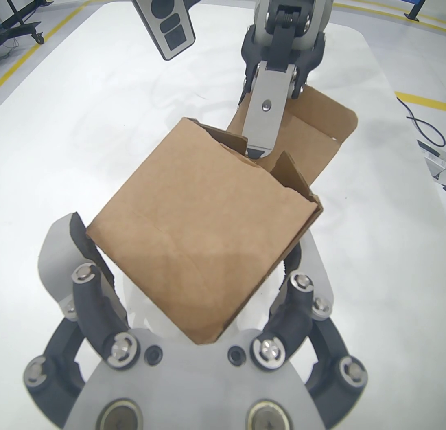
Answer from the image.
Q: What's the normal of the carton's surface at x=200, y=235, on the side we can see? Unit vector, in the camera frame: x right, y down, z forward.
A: [0.07, -0.24, -0.97]
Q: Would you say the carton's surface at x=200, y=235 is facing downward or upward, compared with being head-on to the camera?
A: Up.
